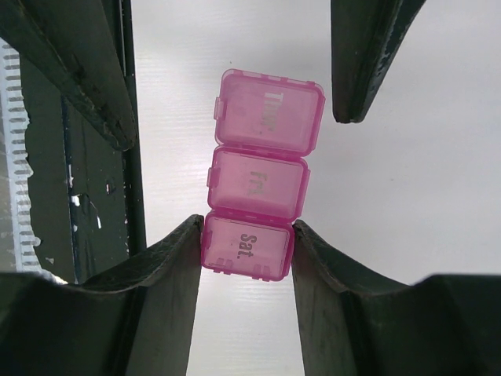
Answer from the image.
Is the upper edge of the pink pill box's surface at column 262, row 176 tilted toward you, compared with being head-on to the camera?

yes

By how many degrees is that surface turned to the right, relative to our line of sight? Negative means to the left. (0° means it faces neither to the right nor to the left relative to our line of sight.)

-4

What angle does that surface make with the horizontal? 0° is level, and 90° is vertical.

11 deg

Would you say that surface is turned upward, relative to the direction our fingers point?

yes

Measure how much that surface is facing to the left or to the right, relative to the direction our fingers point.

7 deg to the left

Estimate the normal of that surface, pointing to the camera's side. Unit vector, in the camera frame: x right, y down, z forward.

x=-0.10, y=0.24, z=-0.97

